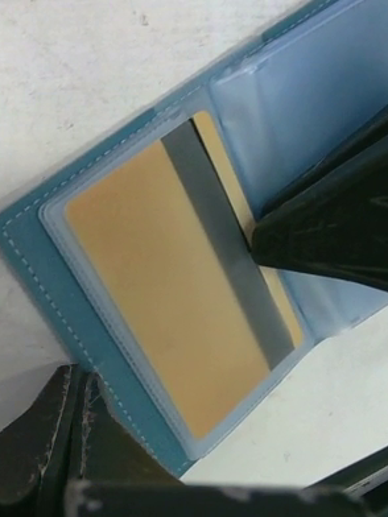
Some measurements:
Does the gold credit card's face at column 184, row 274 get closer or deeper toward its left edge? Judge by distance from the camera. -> Closer.
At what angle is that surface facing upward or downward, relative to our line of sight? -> Down by 4 degrees.
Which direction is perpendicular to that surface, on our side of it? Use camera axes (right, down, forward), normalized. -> (0.58, 0.03, -0.81)
